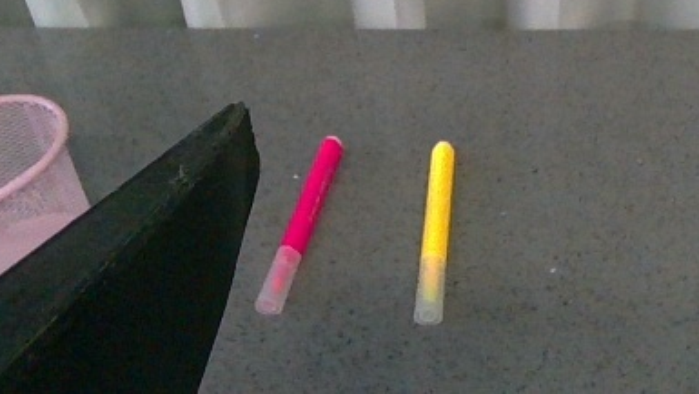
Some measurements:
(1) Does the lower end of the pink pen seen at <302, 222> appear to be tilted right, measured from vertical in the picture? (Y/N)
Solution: N
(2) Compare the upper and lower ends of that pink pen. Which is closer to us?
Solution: The lower end
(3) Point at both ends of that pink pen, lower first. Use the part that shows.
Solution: <265, 314> and <336, 137>
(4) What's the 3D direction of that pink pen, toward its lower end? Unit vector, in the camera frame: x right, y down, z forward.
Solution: x=-0.25, y=0.75, z=-0.62
